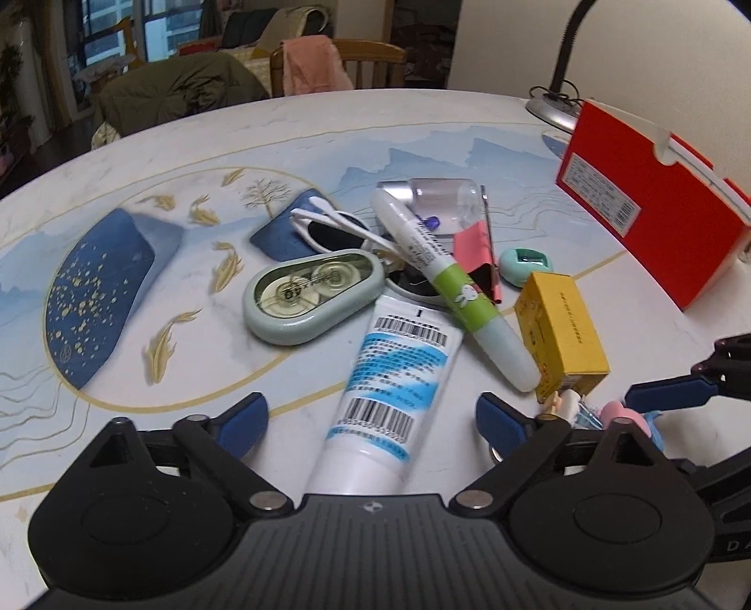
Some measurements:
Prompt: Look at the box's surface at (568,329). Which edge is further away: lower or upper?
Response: upper

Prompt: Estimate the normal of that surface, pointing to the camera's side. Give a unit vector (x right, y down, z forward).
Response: (0.07, -0.66, -0.75)

